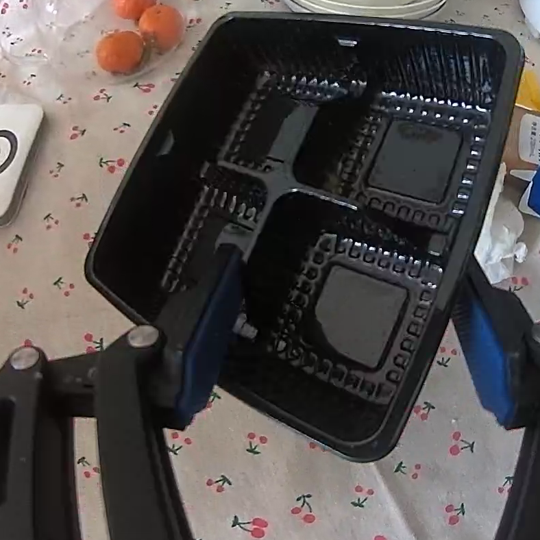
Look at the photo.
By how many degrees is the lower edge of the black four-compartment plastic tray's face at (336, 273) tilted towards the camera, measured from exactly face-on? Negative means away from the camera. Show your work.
Normal (right, down, forward): (-0.47, -0.19, -0.86)
Result: 11
